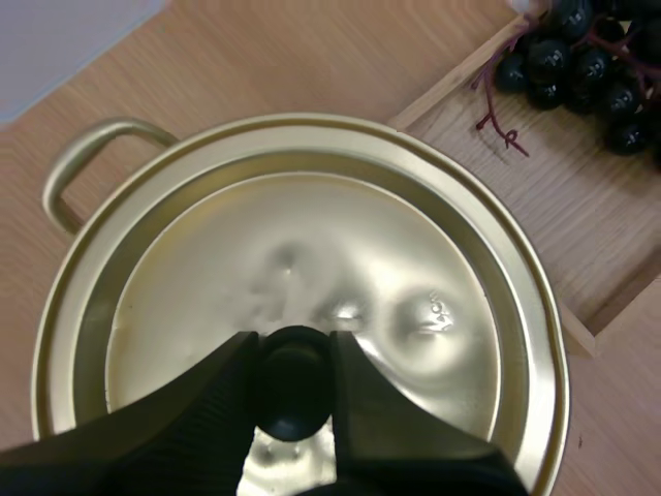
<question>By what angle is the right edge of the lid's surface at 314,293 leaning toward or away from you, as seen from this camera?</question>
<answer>toward me by 4 degrees</answer>
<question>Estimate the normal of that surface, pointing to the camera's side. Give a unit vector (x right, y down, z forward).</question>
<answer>[-0.04, -0.08, -1.00]</answer>
